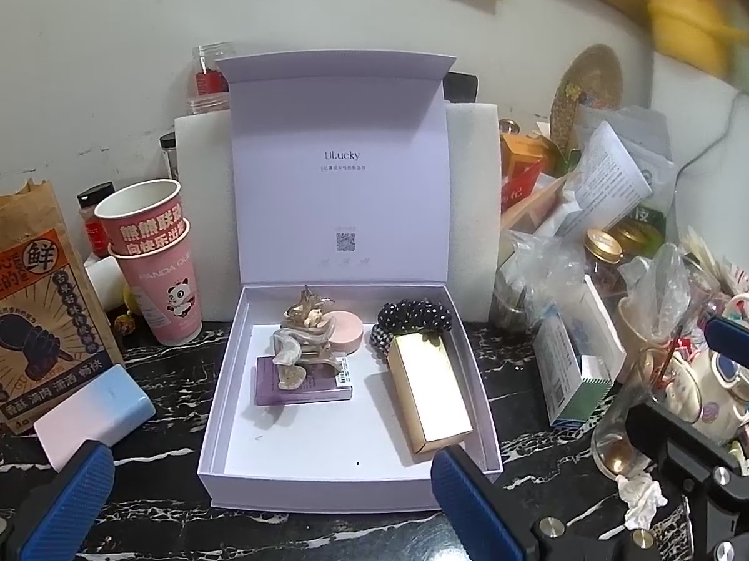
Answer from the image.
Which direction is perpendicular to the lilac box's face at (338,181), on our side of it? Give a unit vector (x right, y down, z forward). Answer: (0.12, 0.21, -0.97)
